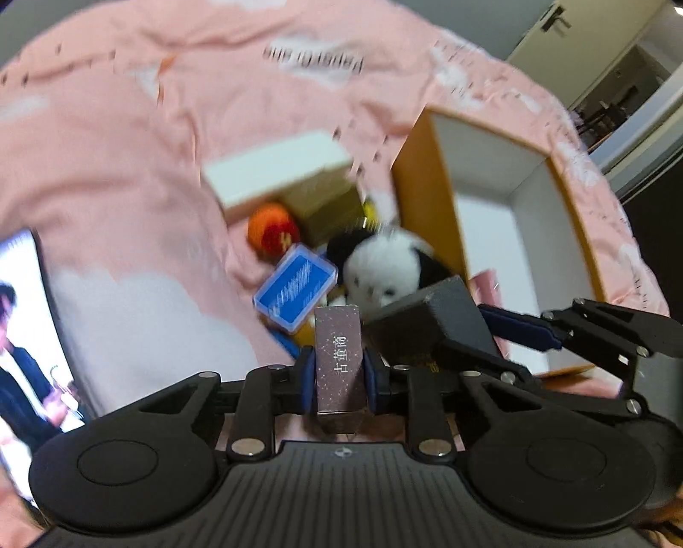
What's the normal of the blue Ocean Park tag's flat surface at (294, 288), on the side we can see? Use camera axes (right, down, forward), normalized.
x=0.16, y=-0.46, z=-0.87
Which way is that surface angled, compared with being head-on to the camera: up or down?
up
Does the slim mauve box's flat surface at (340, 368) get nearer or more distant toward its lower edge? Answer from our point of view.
nearer
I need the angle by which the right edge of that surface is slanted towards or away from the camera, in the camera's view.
2° away from the camera
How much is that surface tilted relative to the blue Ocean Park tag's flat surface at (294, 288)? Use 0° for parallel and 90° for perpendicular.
10°
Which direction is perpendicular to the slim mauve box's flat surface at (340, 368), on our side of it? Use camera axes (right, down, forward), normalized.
x=0.04, y=-0.56, z=-0.83
